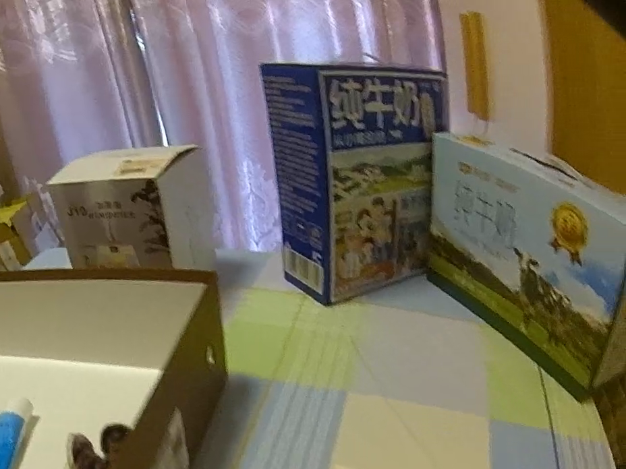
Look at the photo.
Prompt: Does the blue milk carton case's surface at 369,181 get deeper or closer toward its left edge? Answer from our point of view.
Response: closer

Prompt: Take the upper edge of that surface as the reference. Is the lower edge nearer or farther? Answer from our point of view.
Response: farther

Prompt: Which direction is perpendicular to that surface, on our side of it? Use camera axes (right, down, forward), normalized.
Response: [0.63, 0.30, -0.72]

